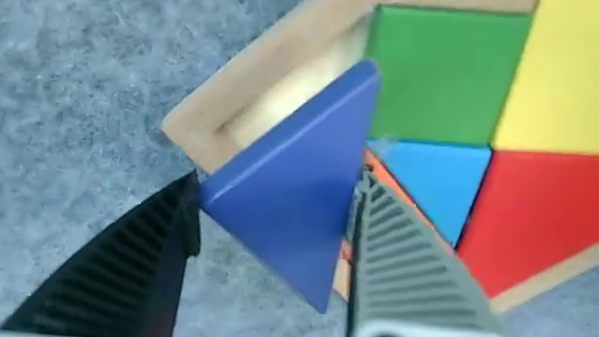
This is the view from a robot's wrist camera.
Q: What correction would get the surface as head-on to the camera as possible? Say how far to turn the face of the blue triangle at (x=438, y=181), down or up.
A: turn it up by 38°
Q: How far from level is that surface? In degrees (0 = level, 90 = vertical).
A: 2°
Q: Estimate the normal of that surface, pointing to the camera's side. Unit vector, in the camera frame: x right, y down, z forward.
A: (0.06, 0.57, -0.82)
